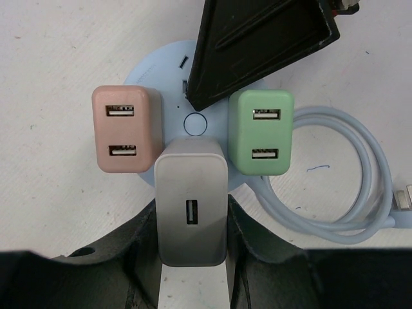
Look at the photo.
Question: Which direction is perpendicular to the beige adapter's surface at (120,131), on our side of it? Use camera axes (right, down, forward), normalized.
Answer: x=0.06, y=0.16, z=-0.99

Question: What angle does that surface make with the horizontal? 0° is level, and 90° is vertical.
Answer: 15°

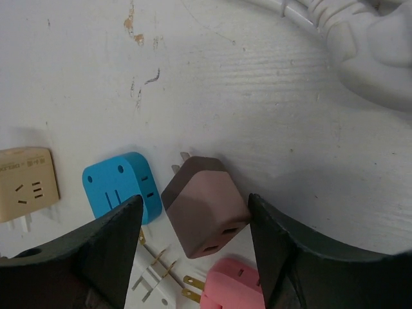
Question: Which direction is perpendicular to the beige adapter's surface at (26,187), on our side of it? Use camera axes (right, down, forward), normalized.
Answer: x=0.86, y=0.09, z=-0.50

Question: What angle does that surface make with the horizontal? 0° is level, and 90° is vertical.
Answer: 89°

